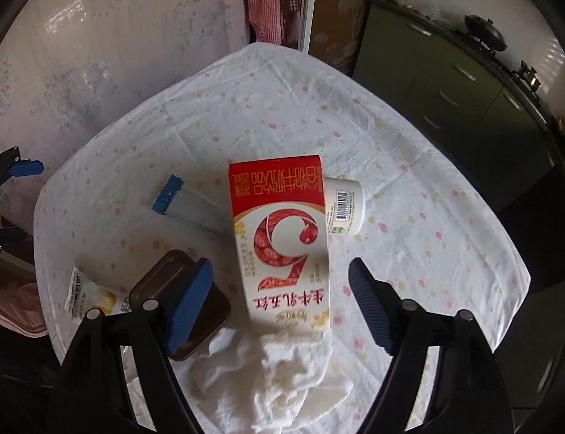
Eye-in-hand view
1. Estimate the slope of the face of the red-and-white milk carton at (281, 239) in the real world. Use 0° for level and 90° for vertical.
31°.
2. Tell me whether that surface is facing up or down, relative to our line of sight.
Down.
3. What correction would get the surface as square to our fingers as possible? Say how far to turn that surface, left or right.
Turn it 1° right.
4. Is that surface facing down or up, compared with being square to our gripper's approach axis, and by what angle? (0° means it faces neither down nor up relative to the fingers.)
10° up.
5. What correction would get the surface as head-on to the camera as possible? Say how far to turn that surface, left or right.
0°.
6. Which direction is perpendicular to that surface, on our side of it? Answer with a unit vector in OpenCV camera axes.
(0.00, 0.14, -0.99)
